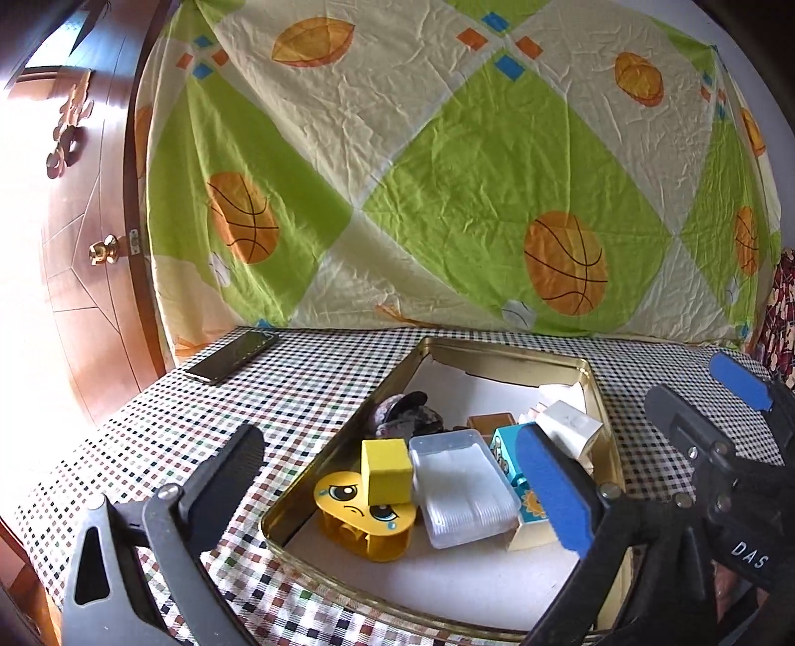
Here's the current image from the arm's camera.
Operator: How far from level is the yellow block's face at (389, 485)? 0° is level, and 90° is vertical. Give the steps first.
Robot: Normal (right, down, forward): [0.13, 0.30, -0.95]
Up: [-0.01, -0.94, -0.35]
Result: 87 degrees
